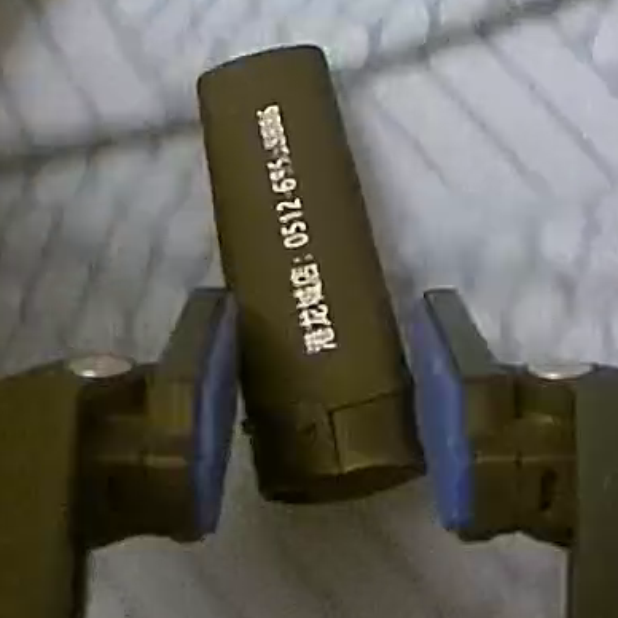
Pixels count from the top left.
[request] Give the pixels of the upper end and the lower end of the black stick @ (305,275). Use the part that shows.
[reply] (267,49) and (345,500)
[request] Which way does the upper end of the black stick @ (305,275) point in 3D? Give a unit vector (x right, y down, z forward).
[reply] (-0.15, -0.89, 0.44)
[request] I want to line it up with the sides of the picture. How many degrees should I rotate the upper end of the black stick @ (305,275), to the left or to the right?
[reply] turn it 10° to the right
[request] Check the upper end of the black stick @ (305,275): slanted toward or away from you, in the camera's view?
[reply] away from me
